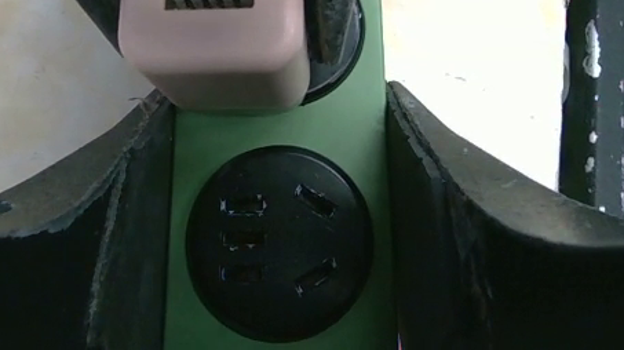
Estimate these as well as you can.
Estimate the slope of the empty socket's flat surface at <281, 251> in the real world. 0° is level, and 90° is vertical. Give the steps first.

Normal (right, down, forward): (0.05, -0.05, -1.00)
Up: (0.13, -0.15, -0.98)
Result: 7 degrees

